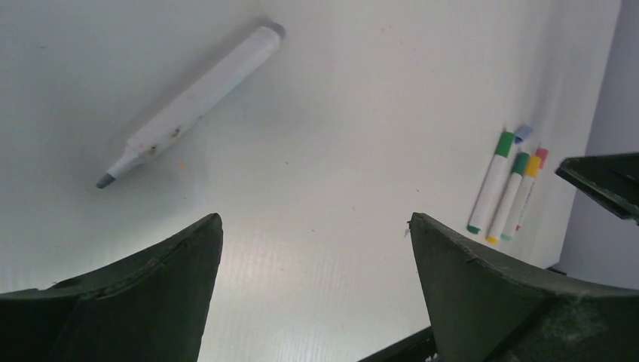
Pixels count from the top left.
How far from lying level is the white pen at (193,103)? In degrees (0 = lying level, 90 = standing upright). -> 0°
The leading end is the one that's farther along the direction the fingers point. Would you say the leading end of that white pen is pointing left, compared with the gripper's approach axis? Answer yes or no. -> no
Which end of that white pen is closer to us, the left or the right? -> left
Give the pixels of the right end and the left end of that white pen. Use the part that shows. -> (282,26) and (98,187)
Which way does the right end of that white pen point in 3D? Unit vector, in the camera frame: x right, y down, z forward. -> (0.61, -0.72, 0.33)
